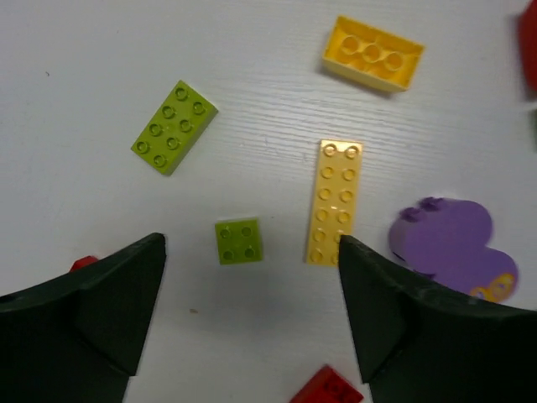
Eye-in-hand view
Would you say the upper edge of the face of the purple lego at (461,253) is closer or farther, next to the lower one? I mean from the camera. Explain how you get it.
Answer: Normal (right, down, forward): (-0.07, 0.08, -0.99)
Result: closer
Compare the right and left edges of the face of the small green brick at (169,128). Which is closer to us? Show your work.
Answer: Normal (right, down, forward): (-0.10, 0.08, -0.99)
Result: right
